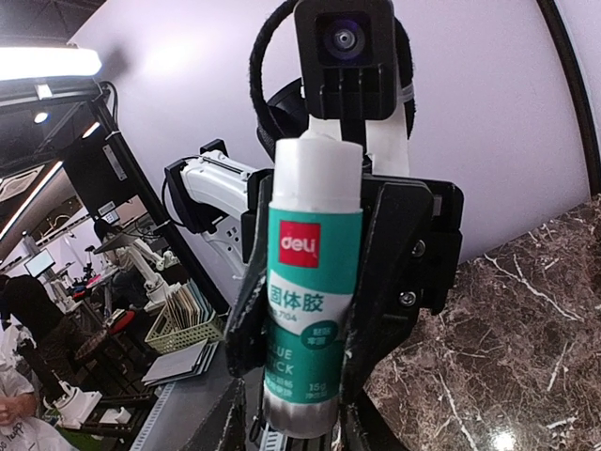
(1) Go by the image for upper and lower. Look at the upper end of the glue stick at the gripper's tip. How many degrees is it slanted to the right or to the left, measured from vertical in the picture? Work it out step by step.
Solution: Ends: upper (321, 135); lower (297, 438)
Result: 5° right.
